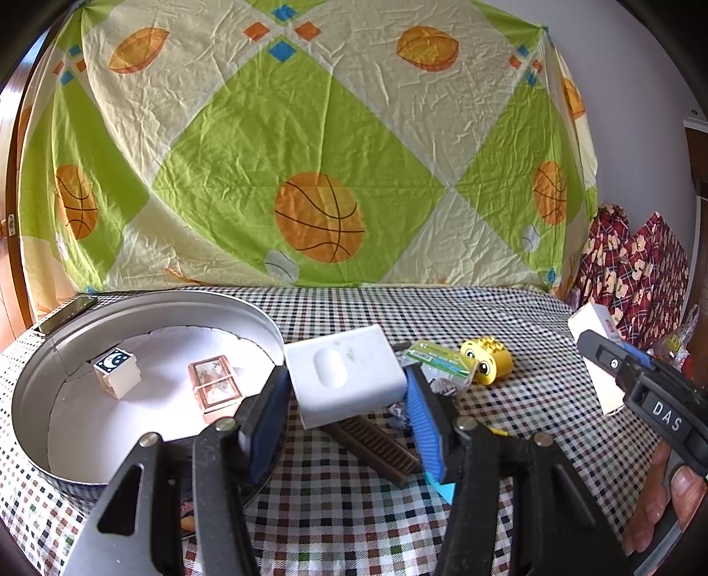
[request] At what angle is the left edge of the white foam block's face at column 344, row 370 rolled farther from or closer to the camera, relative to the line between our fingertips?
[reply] Closer by 3 degrees.
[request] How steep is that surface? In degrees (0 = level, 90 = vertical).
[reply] 24 degrees.
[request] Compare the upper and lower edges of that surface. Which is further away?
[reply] Upper.
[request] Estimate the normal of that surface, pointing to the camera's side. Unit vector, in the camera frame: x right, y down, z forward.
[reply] x=0.08, y=-0.69, z=-0.72
